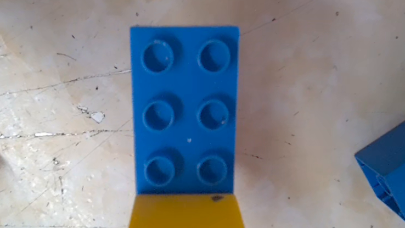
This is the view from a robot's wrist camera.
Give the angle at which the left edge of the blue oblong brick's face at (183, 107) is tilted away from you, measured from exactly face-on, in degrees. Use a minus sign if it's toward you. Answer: -1
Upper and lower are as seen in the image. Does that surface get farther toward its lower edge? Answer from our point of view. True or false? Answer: True
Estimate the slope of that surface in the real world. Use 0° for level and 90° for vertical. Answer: 2 degrees
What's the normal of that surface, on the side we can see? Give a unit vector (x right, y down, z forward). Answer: [0.07, 0.21, -0.97]
